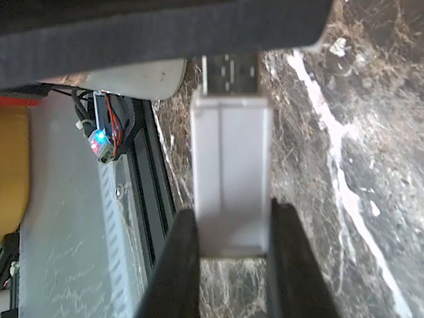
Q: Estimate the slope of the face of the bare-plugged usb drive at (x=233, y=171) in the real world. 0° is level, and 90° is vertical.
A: 54°
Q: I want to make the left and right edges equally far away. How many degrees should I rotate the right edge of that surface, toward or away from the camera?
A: turn it 5° away from the camera
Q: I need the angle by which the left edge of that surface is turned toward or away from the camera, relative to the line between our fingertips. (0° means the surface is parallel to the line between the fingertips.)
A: 4° away
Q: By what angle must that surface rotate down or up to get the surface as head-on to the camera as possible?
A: turn it 36° up
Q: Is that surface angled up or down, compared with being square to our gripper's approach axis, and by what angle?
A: 12° up
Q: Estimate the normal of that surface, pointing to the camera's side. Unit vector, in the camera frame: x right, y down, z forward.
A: (-0.12, 0.57, -0.81)
